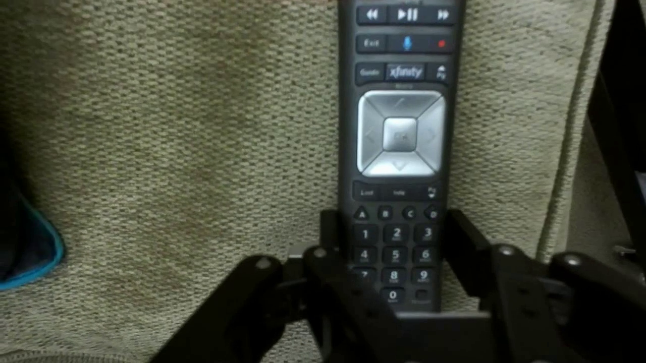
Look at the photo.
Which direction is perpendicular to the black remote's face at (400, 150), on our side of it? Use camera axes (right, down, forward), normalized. [0.00, 0.22, -0.97]
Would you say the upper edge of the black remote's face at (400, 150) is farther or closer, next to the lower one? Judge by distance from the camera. Closer
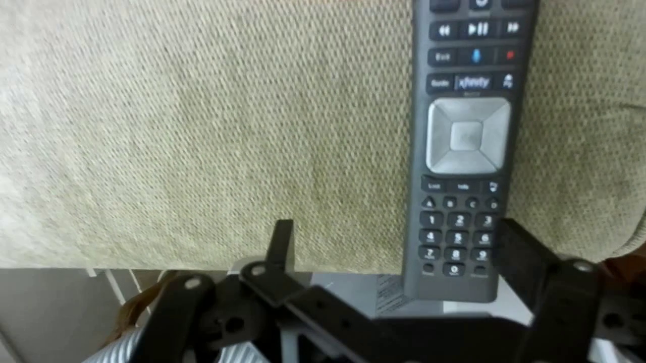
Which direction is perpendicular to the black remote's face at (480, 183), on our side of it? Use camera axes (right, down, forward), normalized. [-0.19, 0.35, -0.92]
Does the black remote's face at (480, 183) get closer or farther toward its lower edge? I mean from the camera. Farther
